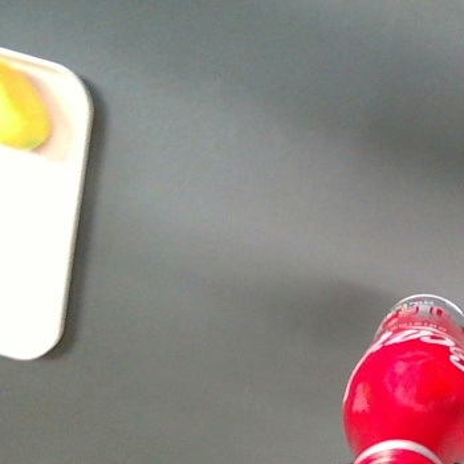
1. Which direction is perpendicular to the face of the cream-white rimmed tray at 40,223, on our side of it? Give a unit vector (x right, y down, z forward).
x=-0.41, y=0.02, z=-0.91
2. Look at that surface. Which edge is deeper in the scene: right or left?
left
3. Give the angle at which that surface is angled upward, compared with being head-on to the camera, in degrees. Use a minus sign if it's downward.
-2
